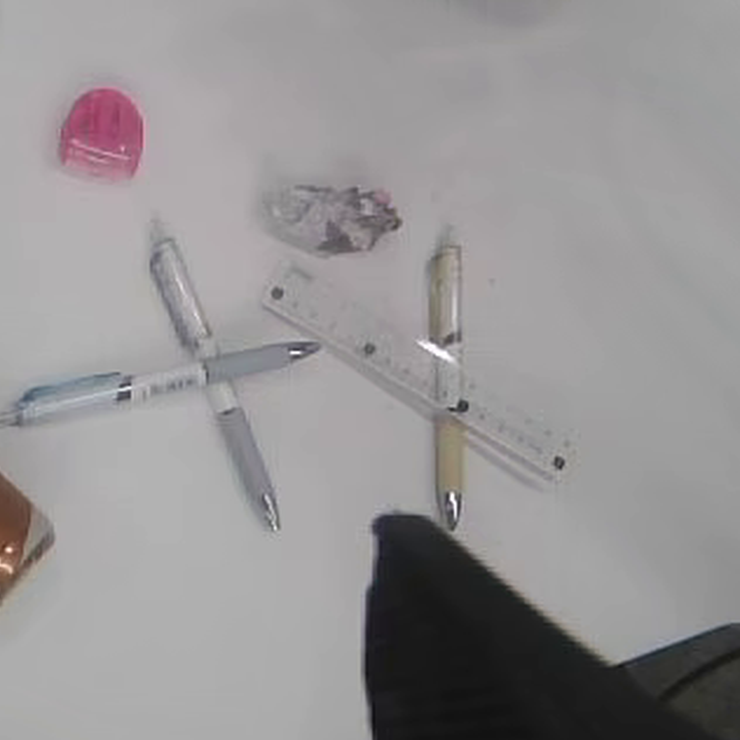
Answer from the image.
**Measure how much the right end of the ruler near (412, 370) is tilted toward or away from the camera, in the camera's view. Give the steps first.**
Ends: right (567, 468); left (269, 279)
Axis, left to right (right, down, forward): x=0.81, y=0.53, z=0.25
Result: away by 17°

